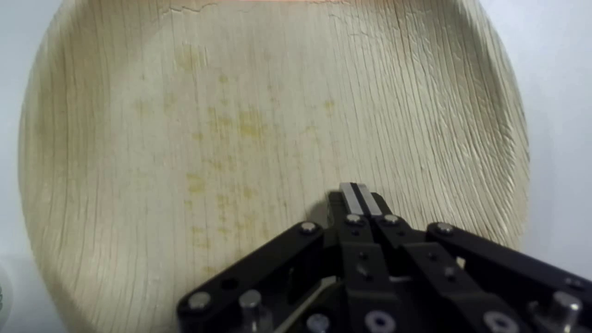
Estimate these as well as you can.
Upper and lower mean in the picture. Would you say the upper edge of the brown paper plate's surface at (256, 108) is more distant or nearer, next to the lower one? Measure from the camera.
more distant
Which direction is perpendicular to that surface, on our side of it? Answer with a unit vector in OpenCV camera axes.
(-0.03, -0.08, -1.00)
